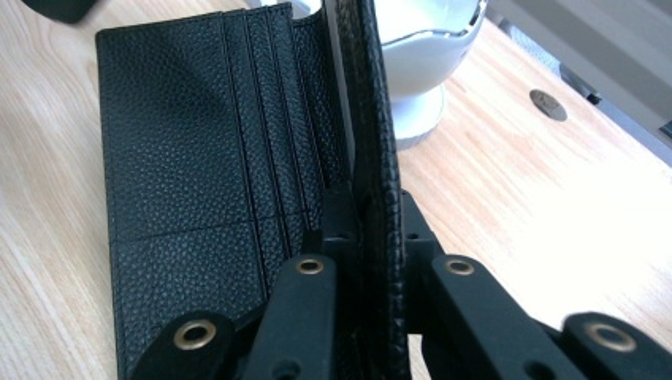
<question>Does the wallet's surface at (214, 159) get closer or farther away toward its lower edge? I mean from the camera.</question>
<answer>Closer.</answer>
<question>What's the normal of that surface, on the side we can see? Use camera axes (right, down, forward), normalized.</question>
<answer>(0.05, -0.24, -0.97)</answer>
